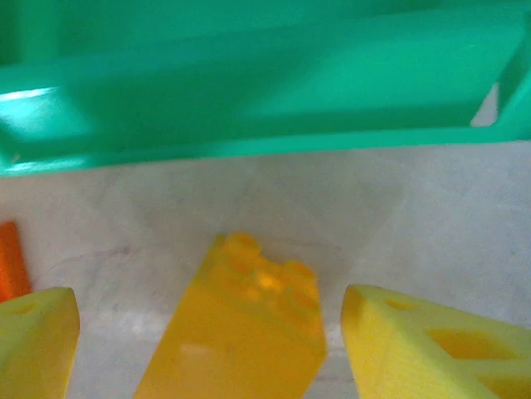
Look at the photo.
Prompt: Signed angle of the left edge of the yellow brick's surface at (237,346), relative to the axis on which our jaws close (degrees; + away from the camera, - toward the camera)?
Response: 12

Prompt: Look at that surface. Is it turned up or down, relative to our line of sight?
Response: down

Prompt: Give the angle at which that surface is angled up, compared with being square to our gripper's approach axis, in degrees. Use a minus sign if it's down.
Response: 23

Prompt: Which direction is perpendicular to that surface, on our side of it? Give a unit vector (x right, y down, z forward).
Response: x=-0.06, y=0.16, z=-0.98

